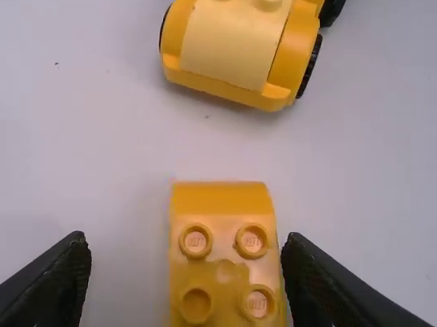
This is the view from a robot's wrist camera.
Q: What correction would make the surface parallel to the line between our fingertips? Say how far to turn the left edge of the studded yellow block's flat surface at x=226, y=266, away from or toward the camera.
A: turn it 4 deg toward the camera
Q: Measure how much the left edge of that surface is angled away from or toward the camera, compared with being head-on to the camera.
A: 3 deg toward
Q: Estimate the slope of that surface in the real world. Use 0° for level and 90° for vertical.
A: 3 deg
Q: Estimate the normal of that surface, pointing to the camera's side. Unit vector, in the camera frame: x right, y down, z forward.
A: [0.03, -0.37, -0.93]
